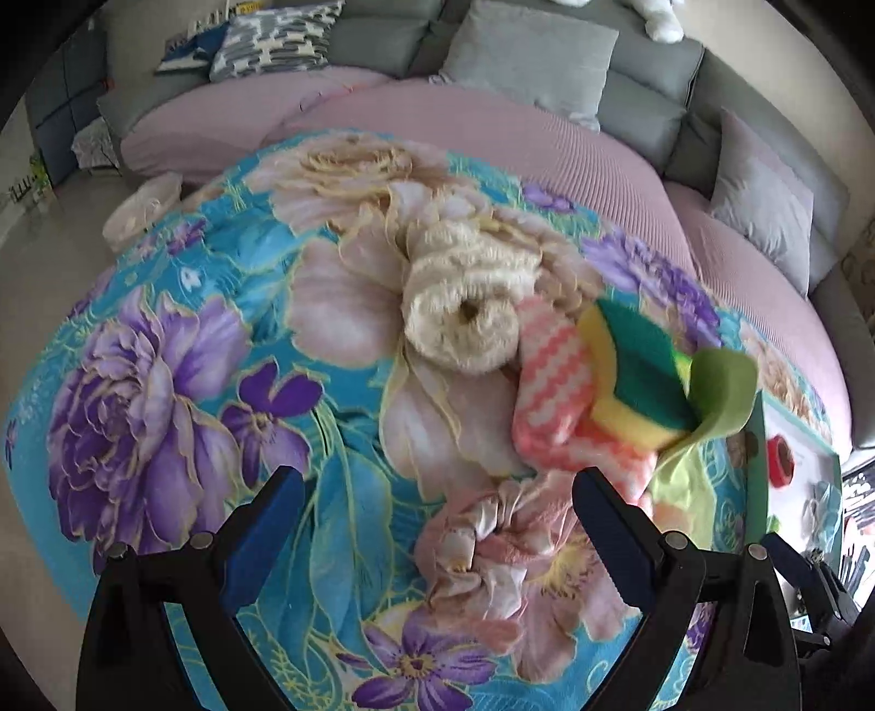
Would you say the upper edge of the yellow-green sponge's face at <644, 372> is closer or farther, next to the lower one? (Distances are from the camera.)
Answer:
farther
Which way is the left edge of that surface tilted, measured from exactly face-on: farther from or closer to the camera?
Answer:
closer
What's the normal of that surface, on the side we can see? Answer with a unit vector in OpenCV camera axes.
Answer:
[0.22, -0.62, -0.76]
